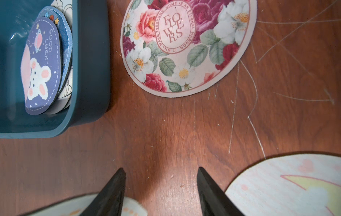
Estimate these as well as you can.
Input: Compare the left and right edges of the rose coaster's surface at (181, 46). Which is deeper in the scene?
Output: Left.
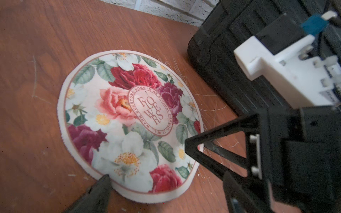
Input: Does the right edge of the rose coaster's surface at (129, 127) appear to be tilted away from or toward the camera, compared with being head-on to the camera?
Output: Away.
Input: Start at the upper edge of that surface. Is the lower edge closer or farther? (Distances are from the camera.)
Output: Closer.
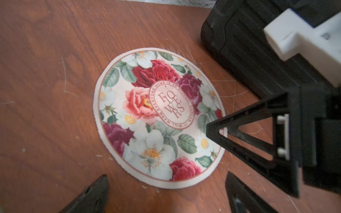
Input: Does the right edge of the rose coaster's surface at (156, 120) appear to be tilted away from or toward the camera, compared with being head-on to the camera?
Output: Away.
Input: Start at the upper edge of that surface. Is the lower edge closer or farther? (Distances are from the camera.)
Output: Closer.
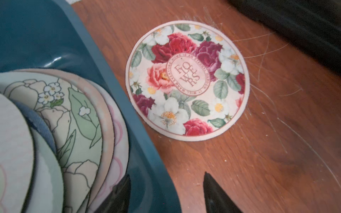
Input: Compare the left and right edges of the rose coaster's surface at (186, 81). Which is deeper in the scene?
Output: Right.
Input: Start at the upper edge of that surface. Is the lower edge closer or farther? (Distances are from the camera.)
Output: Closer.
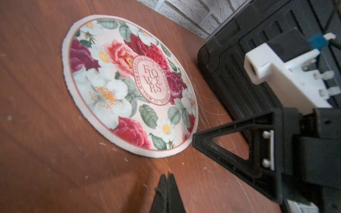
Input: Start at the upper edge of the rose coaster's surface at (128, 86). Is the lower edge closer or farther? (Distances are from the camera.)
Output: Closer.
